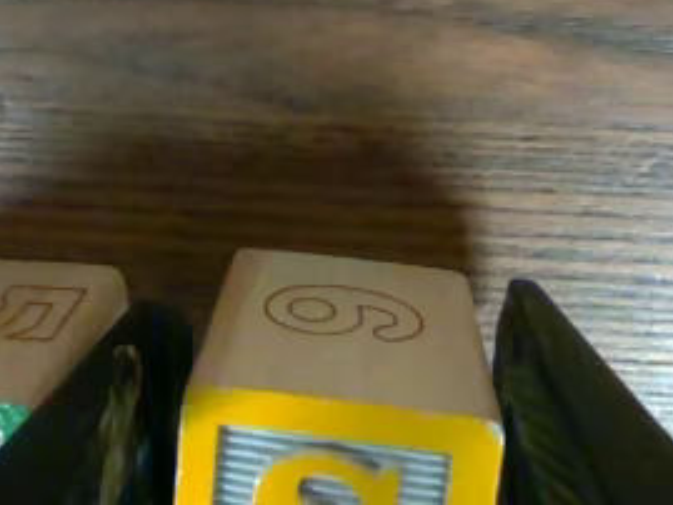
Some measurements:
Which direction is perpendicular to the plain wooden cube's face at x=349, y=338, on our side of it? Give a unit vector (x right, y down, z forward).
[0.08, -0.88, -0.46]
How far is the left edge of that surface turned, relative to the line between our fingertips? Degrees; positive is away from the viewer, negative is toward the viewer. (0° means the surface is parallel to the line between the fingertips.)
-3
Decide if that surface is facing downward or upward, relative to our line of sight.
up
